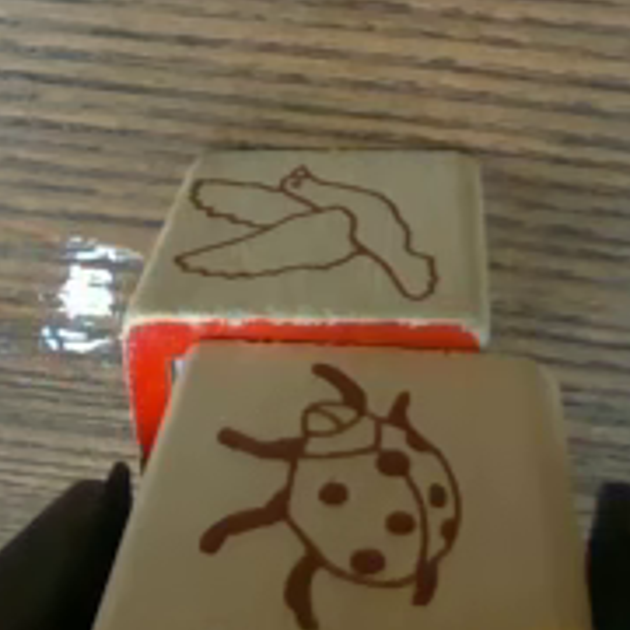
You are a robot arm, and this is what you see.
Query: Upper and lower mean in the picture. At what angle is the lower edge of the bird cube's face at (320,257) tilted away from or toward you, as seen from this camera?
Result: Toward by 59 deg.
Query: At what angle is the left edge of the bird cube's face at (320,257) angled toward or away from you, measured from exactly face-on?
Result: Away by 4 deg.
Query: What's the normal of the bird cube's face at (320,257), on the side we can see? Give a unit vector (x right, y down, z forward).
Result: x=-0.04, y=-0.83, z=-0.55
